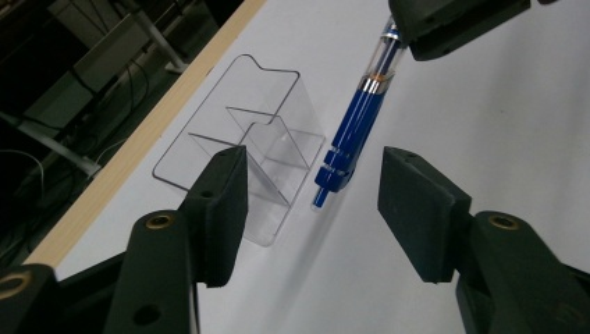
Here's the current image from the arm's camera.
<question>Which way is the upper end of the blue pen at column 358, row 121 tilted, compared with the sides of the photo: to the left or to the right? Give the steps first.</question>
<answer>Ends: upper column 400, row 21; lower column 320, row 208
Result: to the right</answer>
